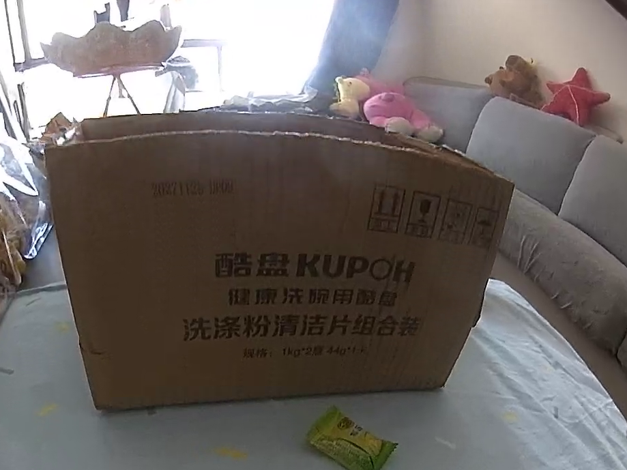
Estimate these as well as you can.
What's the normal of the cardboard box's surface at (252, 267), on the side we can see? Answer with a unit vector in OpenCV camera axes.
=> x=0.33, y=0.38, z=-0.87
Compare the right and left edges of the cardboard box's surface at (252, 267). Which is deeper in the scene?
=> The right edge.
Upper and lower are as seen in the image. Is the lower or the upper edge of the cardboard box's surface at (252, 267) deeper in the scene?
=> The lower edge.
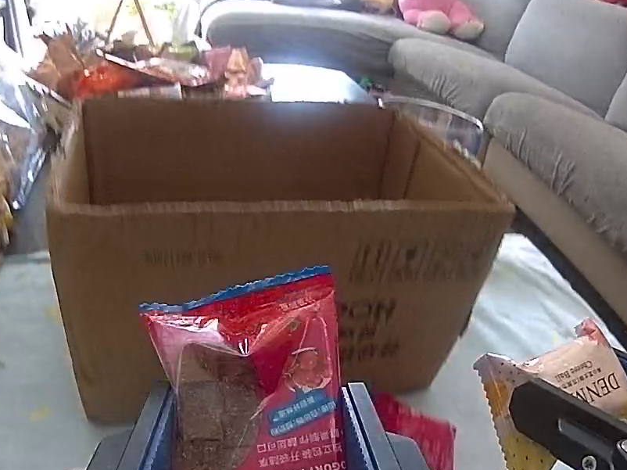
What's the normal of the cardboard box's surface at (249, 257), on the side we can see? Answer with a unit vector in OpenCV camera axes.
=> x=0.28, y=0.57, z=-0.77
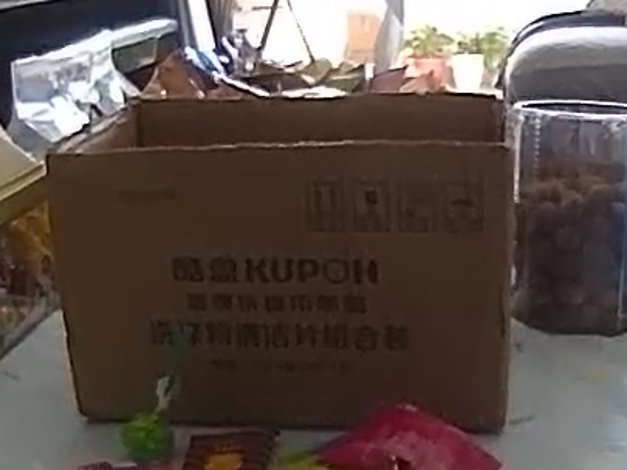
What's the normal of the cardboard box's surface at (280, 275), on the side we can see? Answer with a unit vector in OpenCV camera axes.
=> x=-0.18, y=0.32, z=-0.93
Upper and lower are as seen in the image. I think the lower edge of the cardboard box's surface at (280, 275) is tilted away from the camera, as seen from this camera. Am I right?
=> Yes.
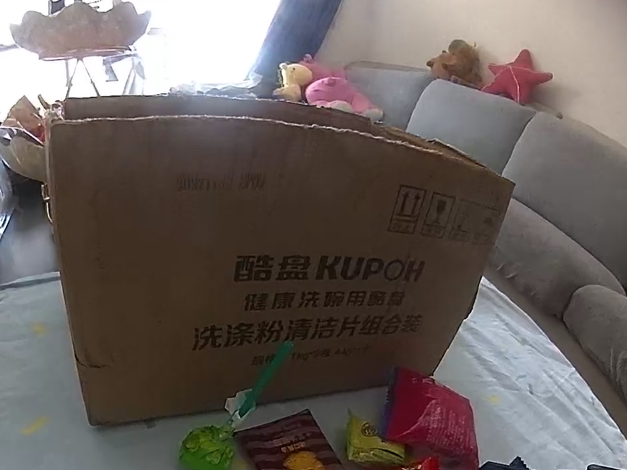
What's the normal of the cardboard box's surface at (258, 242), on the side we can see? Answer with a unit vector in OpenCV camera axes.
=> x=0.45, y=0.42, z=-0.79
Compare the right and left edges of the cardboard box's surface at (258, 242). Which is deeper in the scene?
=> The right edge.
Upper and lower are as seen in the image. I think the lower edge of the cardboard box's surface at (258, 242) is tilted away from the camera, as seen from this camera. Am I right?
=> Yes.
